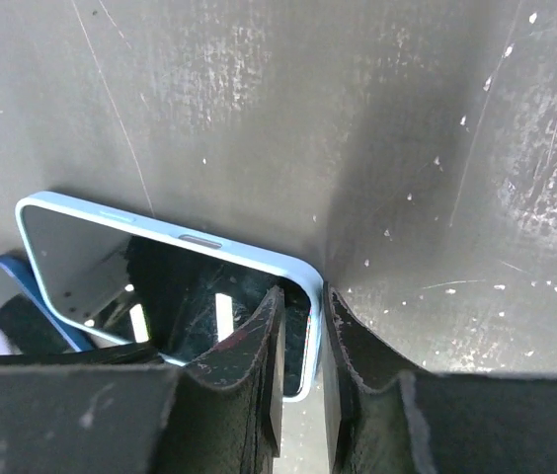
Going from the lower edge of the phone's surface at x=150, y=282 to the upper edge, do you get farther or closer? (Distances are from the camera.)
closer
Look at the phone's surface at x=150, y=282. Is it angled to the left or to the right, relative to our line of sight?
to the left
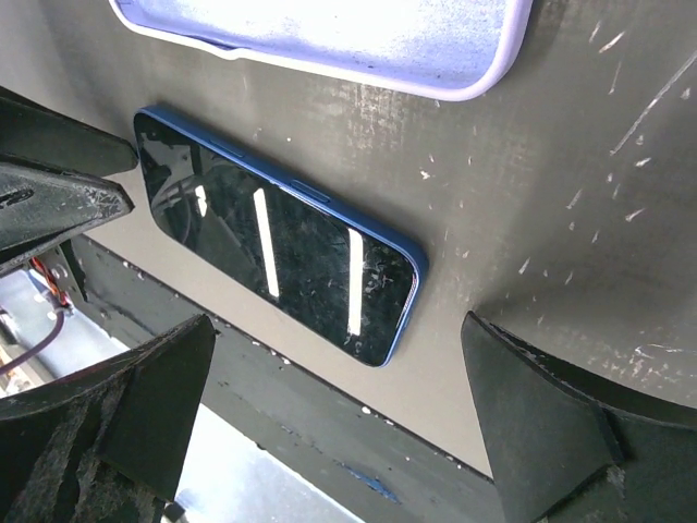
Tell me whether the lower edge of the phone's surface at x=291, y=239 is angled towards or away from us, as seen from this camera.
away from us
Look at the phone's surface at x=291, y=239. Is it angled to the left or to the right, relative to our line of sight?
to the left
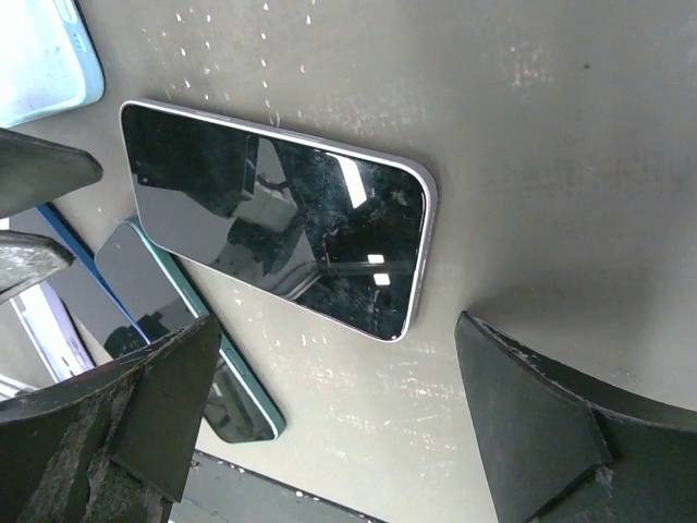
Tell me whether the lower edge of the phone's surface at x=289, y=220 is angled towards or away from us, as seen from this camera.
away from us
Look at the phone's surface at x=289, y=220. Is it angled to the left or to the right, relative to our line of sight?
to the left
